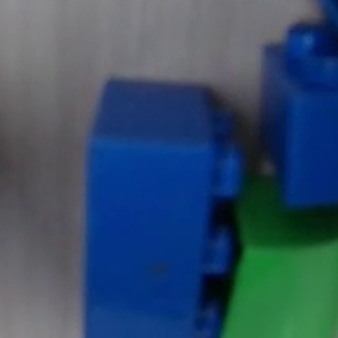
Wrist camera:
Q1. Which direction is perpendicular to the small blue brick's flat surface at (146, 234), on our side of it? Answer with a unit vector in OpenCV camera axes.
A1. (0.00, 0.44, -0.90)

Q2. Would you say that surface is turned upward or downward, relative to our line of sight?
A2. Down

